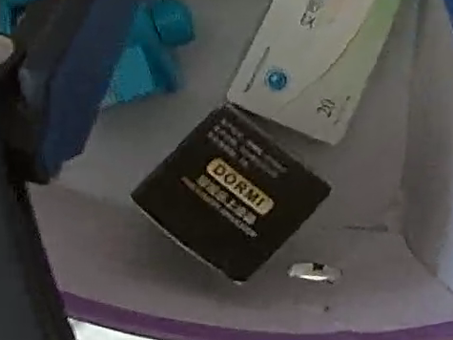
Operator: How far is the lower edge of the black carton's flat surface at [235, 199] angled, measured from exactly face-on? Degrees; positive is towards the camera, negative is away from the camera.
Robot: -7
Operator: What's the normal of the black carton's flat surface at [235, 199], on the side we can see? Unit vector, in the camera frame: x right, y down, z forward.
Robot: x=-0.06, y=0.08, z=-1.00
